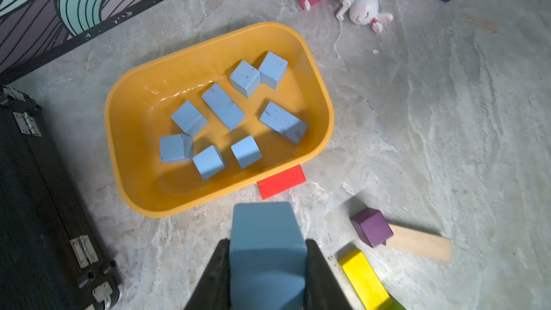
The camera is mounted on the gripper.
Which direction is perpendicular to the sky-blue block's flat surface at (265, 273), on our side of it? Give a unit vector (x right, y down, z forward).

(0.11, 0.14, -0.98)

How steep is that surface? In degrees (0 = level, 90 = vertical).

14 deg

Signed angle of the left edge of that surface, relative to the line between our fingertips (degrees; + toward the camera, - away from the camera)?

4

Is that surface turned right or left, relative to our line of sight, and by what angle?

right by 5 deg

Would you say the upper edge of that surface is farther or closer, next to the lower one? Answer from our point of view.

closer

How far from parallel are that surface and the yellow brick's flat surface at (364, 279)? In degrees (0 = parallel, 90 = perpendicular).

14 deg

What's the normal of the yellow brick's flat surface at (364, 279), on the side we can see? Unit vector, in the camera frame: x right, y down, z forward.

(0.02, -0.09, -1.00)

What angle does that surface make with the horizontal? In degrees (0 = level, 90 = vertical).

0 deg

